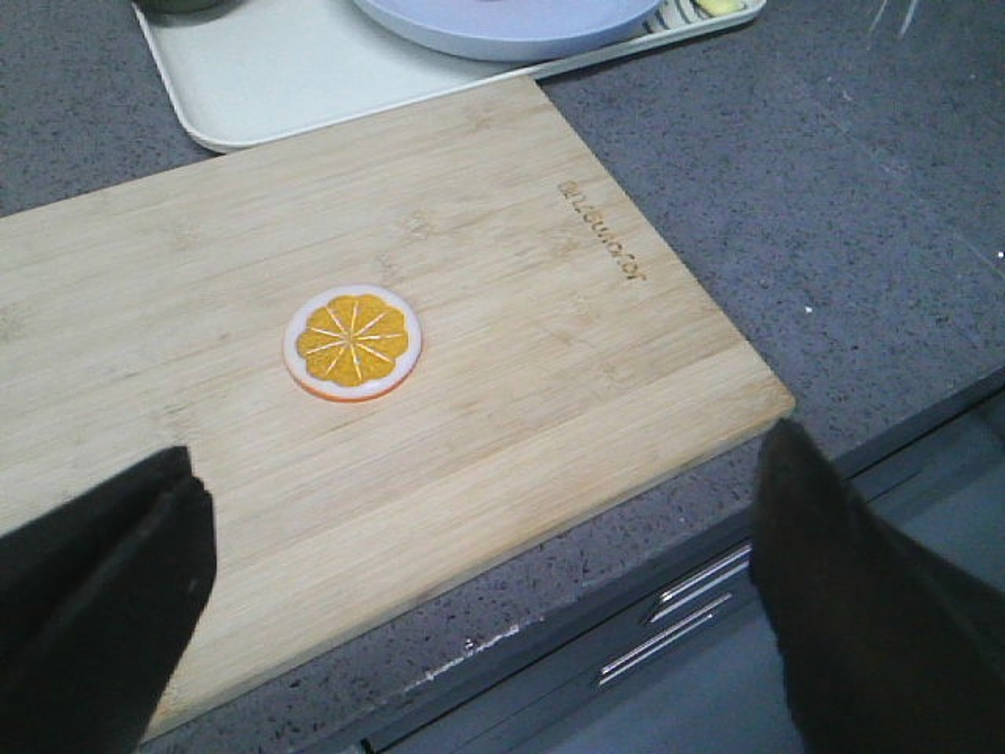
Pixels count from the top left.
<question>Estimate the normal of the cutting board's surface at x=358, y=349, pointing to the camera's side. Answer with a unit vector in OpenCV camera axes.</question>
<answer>x=0.07, y=-0.52, z=-0.85</answer>
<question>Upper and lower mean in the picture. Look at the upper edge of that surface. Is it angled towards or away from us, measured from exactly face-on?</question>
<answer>Away from us</answer>
